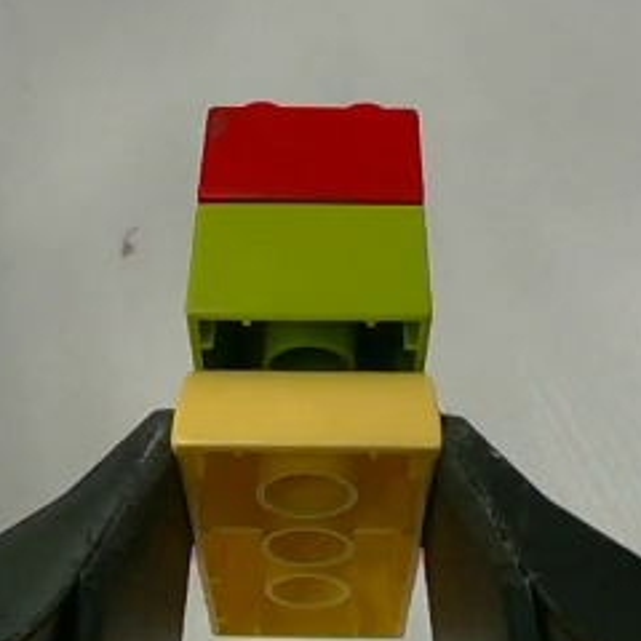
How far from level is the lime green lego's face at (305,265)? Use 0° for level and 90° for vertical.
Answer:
25 degrees
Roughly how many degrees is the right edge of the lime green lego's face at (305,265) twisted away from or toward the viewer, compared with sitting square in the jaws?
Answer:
away by 1 degree
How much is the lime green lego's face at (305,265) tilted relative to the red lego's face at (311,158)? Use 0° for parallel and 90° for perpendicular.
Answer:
2 degrees
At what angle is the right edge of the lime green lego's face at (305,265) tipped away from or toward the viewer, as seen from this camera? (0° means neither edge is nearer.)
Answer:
0 degrees
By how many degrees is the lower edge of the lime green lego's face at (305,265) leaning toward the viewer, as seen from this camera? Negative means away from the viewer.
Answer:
36
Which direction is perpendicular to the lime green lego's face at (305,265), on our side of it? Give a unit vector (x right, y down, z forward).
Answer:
(0.02, -0.55, -0.84)
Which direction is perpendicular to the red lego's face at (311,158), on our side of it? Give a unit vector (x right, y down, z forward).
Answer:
(0.02, -0.58, -0.81)
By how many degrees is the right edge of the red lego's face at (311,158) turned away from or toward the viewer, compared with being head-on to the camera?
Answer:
away by 1 degree
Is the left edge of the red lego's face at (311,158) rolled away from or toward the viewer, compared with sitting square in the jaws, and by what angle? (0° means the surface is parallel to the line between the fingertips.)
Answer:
toward by 1 degree
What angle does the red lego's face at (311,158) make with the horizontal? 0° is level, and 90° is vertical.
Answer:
25 degrees
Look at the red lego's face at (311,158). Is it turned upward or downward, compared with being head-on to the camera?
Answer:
up
